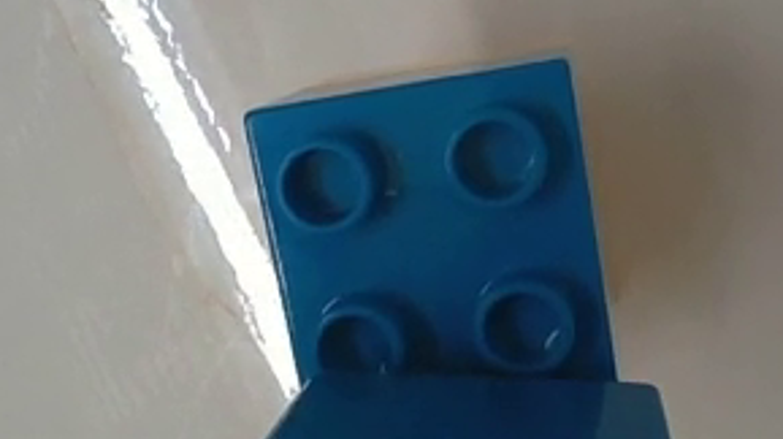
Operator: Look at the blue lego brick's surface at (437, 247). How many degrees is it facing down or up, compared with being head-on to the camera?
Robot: Down by 5°.
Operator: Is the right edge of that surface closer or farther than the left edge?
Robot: Closer.
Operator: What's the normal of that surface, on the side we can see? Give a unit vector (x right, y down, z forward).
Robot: x=-0.23, y=0.06, z=-0.97
